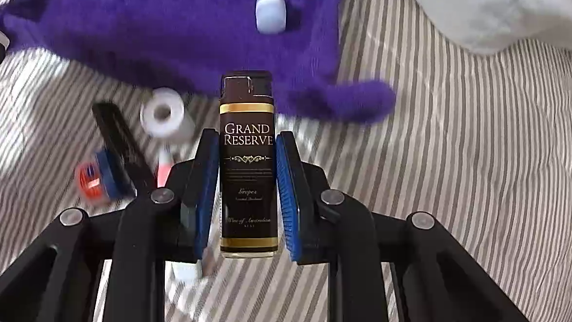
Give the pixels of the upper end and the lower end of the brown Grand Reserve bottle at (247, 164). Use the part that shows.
(249, 70) and (245, 257)
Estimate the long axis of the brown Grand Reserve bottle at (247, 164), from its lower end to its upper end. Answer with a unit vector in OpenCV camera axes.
x=-0.01, y=-1.00, z=0.09
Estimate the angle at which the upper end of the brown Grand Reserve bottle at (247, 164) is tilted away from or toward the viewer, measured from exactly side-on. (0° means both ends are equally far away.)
5 deg away from the viewer
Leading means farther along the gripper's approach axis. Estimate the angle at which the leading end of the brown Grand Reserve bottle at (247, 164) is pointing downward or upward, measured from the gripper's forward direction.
51 deg upward
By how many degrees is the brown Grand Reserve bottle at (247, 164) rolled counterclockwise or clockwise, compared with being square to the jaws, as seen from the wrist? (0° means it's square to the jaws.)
1 deg clockwise
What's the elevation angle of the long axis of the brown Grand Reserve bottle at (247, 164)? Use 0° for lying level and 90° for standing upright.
7 deg
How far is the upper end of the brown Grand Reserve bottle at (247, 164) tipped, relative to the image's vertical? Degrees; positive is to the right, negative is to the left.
1
